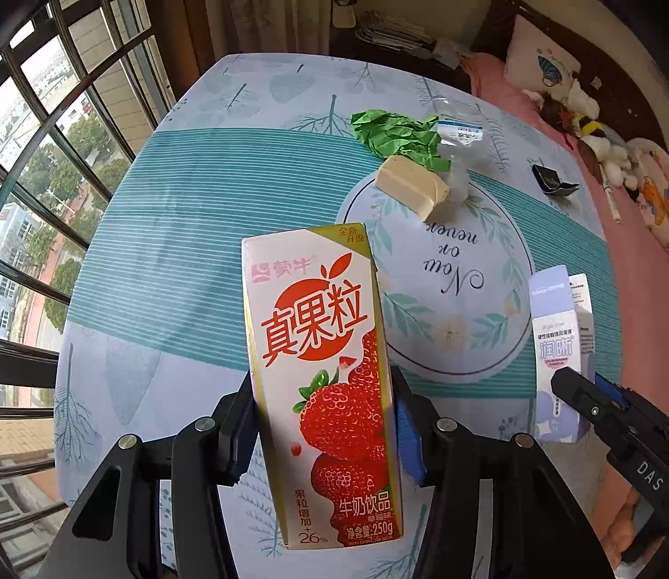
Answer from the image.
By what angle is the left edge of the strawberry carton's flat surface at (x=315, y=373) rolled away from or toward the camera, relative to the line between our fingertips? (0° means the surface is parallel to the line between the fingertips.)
1° away
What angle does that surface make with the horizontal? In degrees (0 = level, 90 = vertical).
6°
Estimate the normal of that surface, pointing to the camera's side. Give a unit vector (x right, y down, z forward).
(0.03, -0.22, -0.98)
